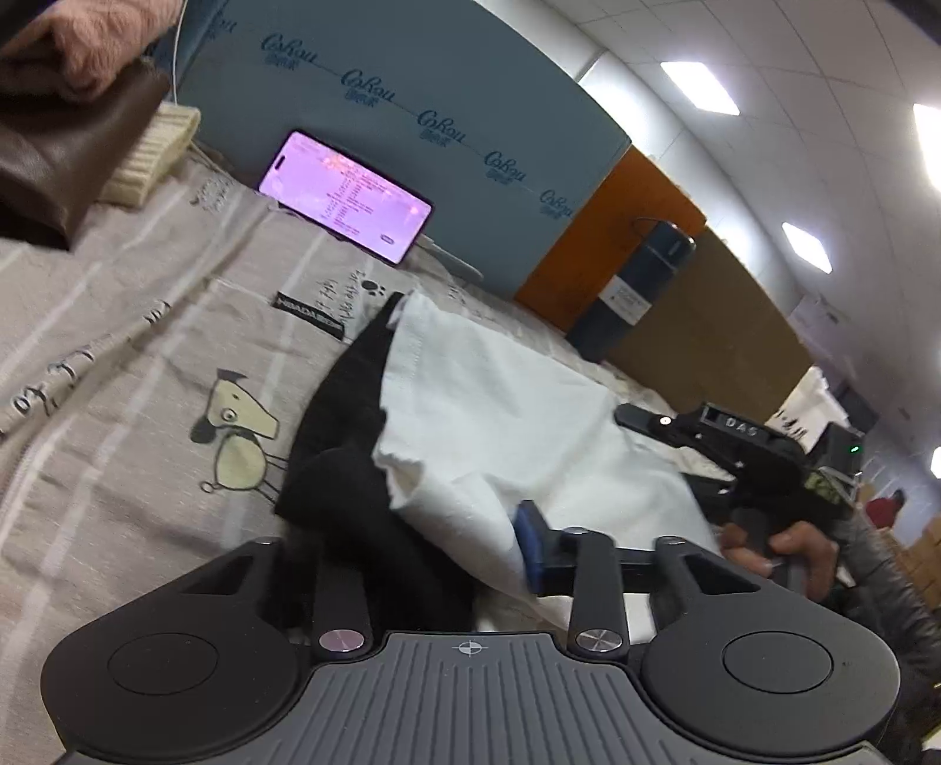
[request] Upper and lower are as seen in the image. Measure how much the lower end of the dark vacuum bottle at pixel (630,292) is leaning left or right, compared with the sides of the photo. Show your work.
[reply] Ends: lower (579,354); upper (681,230)
Result: Left by 39 degrees.
